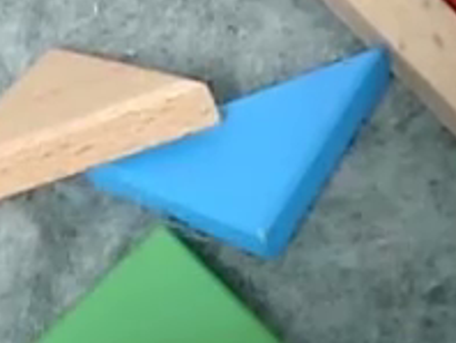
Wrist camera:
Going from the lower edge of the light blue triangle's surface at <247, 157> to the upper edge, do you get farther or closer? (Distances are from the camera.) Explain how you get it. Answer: Normal (right, down, forward): x=-0.22, y=-0.42, z=-0.88
Result: Farther
